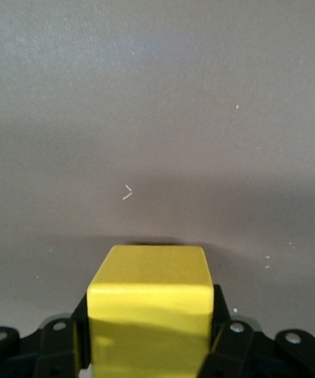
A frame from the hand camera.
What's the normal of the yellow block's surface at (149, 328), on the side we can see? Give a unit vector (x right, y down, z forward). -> [-0.03, 0.09, -1.00]
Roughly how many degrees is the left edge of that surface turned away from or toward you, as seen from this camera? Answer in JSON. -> {"direction": "away", "degrees": 3}
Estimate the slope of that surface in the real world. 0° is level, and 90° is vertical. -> 8°.
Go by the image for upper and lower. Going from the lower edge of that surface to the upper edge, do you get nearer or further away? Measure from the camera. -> Nearer.
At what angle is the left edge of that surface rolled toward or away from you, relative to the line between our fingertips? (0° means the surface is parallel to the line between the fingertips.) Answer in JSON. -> {"direction": "toward", "degrees": 2}
